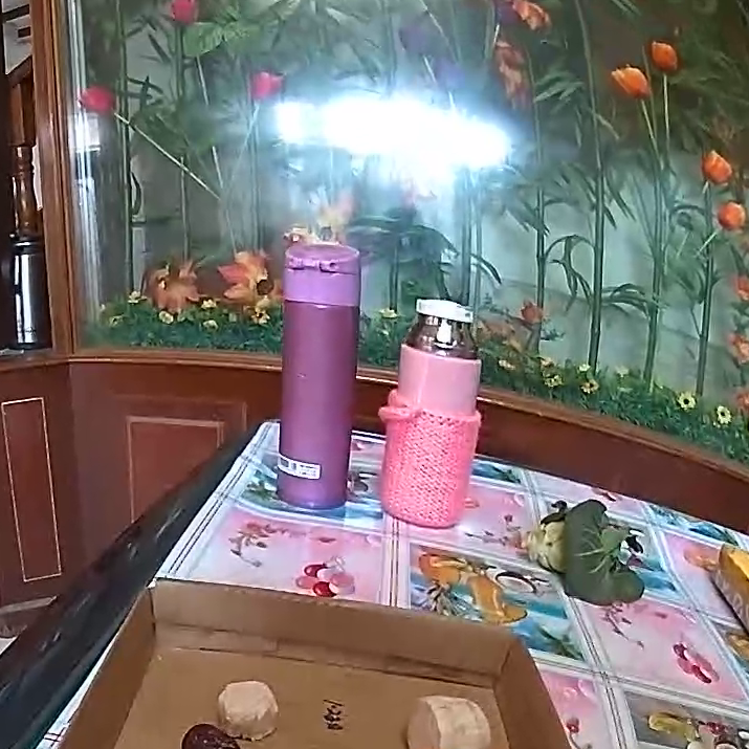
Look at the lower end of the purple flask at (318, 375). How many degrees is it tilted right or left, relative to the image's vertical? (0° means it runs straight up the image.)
4° left
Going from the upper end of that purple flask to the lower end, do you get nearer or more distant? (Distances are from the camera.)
more distant
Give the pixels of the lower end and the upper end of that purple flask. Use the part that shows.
(306, 508) and (324, 242)
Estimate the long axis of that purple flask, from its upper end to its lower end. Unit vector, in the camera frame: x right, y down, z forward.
[-0.13, 0.98, 0.15]
